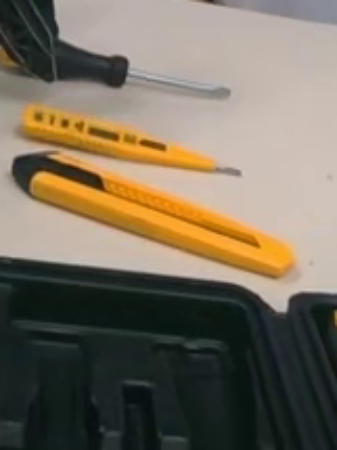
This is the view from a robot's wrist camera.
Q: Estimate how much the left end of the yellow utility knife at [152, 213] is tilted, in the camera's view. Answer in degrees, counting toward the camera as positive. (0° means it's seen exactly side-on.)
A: -6
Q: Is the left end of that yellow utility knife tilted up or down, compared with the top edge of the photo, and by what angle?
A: Up by 20°.
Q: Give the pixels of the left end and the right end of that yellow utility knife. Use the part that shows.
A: [13, 163] and [293, 264]
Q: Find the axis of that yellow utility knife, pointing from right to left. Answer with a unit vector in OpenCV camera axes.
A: (-0.94, -0.34, 0.07)
